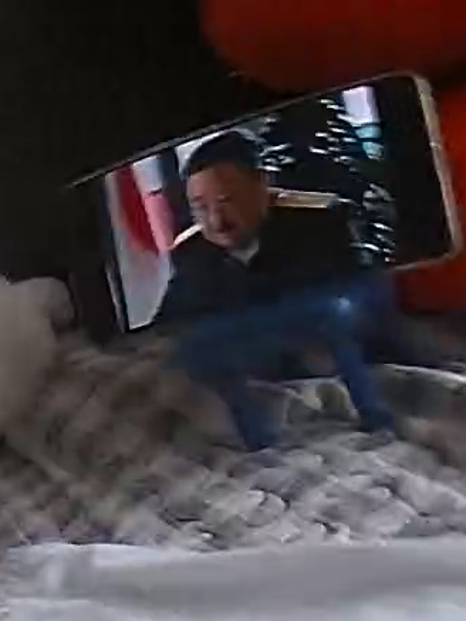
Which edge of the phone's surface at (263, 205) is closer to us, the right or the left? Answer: right
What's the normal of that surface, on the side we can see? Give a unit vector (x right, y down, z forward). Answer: [-0.52, -0.02, -0.86]
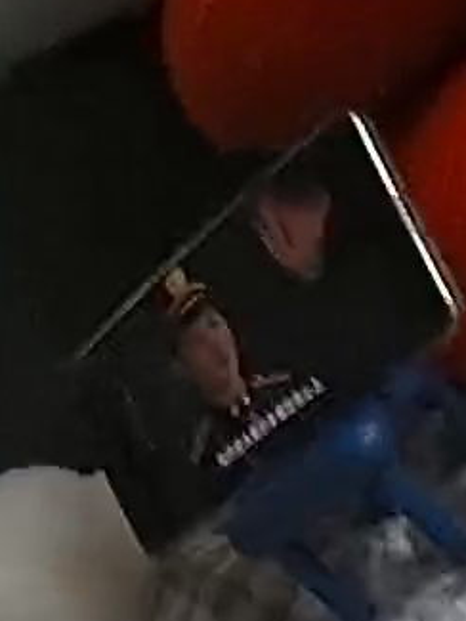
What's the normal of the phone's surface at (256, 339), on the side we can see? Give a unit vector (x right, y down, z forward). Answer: [-0.65, 0.13, -0.75]
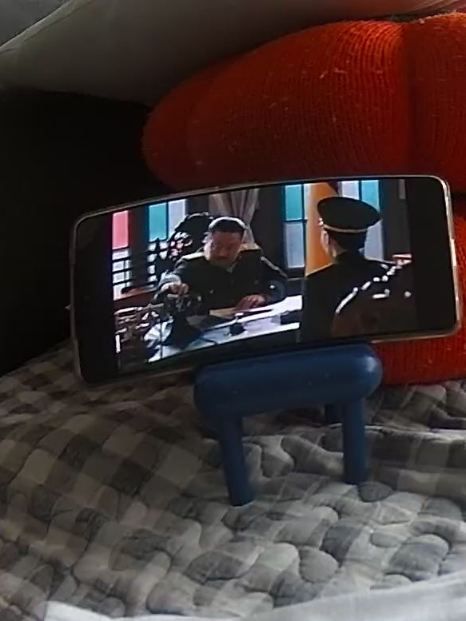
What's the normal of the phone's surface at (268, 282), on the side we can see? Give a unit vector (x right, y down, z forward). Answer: [-0.04, -0.21, -0.98]
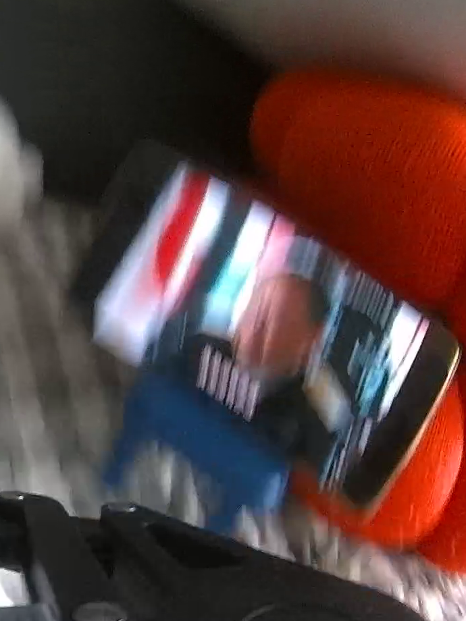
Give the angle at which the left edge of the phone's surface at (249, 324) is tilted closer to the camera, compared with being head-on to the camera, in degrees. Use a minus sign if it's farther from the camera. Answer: 0
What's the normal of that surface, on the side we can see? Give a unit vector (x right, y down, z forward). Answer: [-0.03, -0.11, -0.99]
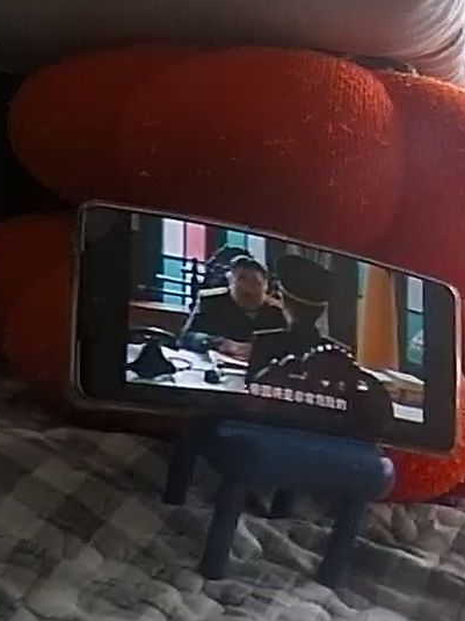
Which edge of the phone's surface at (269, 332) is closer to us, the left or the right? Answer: left
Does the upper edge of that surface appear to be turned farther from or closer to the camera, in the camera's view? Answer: farther
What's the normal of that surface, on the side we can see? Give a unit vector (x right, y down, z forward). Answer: [0.43, -0.23, -0.87]
